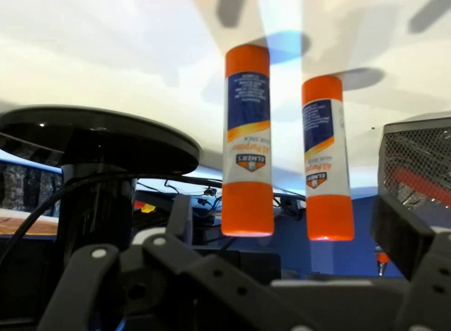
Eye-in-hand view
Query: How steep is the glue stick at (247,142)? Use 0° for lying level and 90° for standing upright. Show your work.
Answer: Ends: upper (246,44); lower (247,236)
Axis, lower to upper (right, down, forward): (0.01, -0.96, 0.29)
Up: (-0.01, 0.96, -0.29)
Result: 90 degrees.
